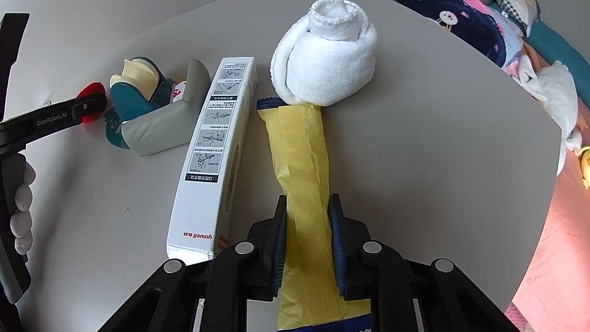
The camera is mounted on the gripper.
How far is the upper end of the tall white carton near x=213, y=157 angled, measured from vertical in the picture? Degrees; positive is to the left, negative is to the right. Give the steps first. Ends: upper x=240, y=53; lower x=198, y=264
Result: -11
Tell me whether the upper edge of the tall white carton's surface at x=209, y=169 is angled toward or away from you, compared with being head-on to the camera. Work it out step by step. Normal (right, down, forward): x=0.00, y=-0.49, z=-0.87
Result: away
